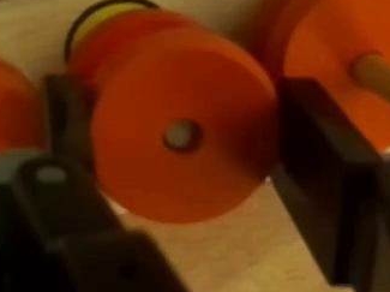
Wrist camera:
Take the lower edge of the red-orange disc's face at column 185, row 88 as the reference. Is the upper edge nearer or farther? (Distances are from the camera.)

Nearer.

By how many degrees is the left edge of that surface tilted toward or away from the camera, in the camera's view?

Toward the camera by 14°.

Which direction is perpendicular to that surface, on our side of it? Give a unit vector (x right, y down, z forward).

(0.24, 0.29, -0.93)

